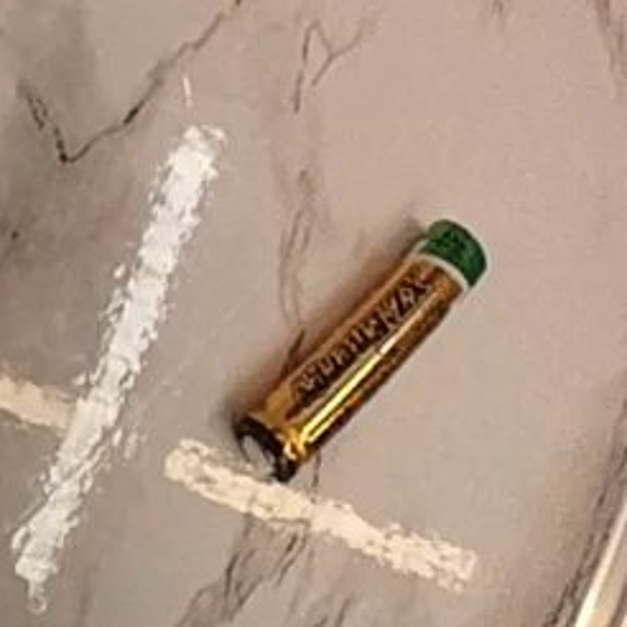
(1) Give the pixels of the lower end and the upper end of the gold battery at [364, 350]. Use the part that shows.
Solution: [249, 458] and [472, 235]
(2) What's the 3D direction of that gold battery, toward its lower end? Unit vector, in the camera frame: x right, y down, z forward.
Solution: (-0.67, 0.61, -0.42)
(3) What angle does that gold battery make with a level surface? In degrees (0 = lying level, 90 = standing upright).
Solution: 0 deg
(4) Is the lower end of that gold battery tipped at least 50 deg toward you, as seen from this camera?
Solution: Nope
